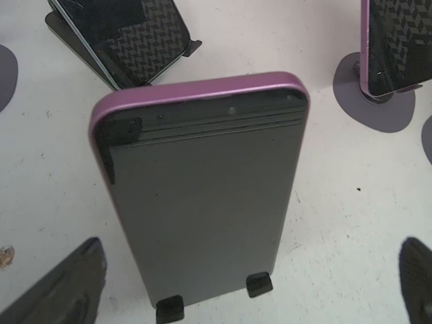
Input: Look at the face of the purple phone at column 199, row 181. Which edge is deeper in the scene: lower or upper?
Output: Lower.
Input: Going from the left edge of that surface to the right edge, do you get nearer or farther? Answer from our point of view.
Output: Farther.
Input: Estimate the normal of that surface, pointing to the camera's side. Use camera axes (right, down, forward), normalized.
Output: x=0.19, y=0.79, z=-0.58
